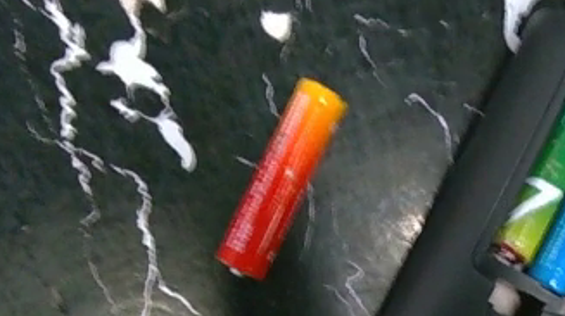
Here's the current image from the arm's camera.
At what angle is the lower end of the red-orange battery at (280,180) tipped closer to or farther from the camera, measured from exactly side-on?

2° closer to the camera

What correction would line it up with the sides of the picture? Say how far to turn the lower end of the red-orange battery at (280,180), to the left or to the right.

Turn it 25° to the right

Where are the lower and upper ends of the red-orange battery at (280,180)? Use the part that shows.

(238,272) and (324,86)

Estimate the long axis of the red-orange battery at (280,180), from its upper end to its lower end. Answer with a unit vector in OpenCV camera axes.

x=-0.45, y=0.89, z=-0.07

